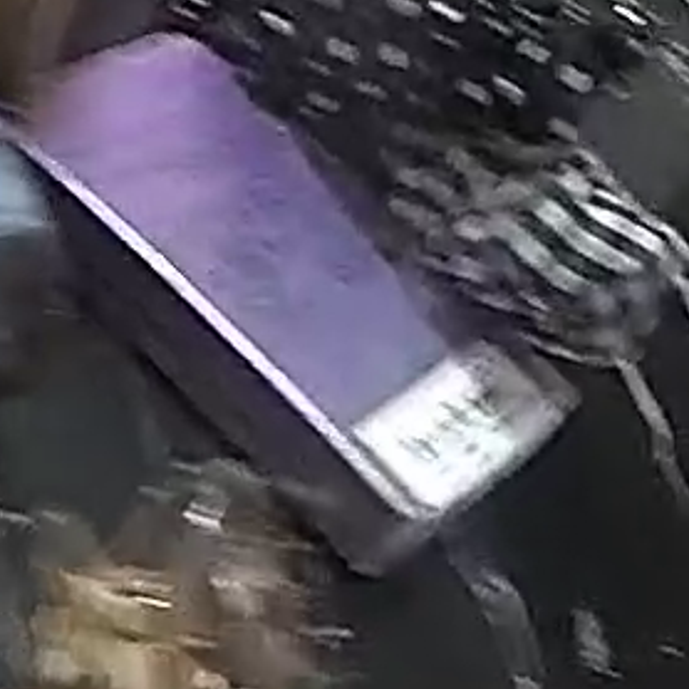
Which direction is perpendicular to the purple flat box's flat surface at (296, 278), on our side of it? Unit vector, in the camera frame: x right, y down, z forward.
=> [0.42, -0.65, -0.63]
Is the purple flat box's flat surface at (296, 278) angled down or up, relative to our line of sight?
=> up
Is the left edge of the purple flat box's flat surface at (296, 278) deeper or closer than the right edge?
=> closer
